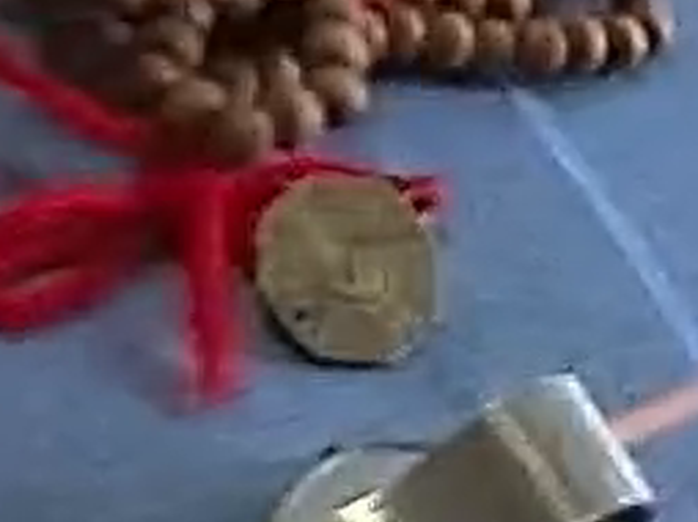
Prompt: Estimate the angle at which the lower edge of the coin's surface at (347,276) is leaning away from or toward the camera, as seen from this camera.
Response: Toward the camera by 24 deg

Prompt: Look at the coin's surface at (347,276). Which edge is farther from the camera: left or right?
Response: The right edge

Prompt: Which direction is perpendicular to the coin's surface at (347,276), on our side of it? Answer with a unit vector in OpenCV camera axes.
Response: [0.29, -0.39, -0.87]

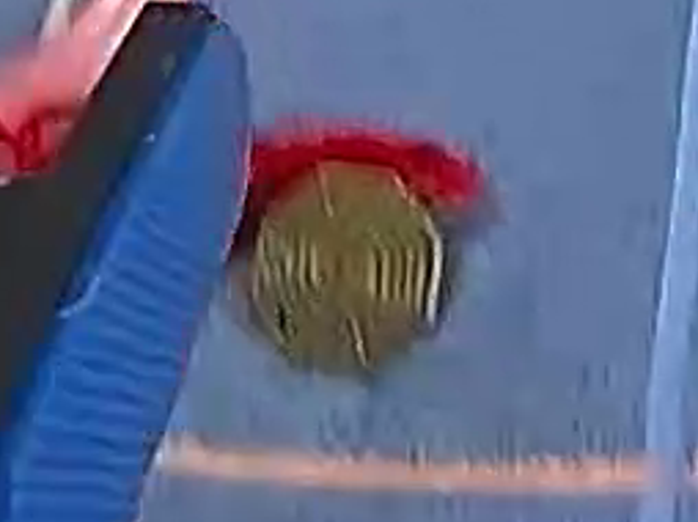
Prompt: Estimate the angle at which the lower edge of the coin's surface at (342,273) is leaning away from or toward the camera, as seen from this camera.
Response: Toward the camera by 11 deg

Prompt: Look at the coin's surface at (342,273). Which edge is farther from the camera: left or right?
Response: The left edge

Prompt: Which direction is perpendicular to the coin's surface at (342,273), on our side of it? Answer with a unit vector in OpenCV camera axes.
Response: [-0.38, -0.18, -0.91]

